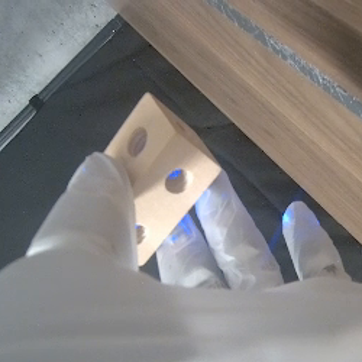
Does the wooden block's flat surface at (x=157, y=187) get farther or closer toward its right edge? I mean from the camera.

Farther

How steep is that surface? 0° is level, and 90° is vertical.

82°

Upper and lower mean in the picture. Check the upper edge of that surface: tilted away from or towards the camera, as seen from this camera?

Towards

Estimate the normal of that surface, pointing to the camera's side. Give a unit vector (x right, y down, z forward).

x=0.19, y=0.40, z=-0.90

